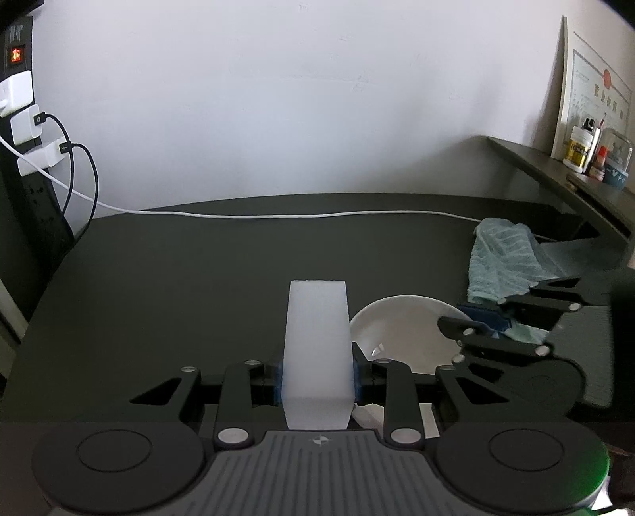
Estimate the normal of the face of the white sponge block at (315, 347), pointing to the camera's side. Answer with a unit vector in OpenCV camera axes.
(0.01, -0.75, -0.67)
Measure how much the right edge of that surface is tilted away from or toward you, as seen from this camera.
0 degrees.
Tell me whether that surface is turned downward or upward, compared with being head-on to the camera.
Up.
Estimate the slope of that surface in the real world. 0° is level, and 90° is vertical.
4 degrees.
